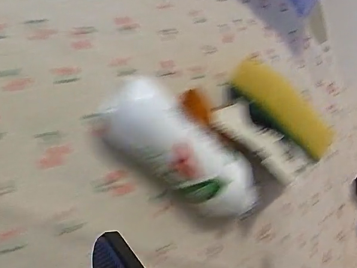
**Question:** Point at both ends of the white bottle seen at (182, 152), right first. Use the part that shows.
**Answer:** (249, 212) and (110, 96)

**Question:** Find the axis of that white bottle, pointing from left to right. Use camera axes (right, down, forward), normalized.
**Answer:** [0.73, 0.57, 0.39]

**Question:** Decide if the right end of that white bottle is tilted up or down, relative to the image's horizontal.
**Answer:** down

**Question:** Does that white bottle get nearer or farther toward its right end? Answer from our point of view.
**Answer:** farther

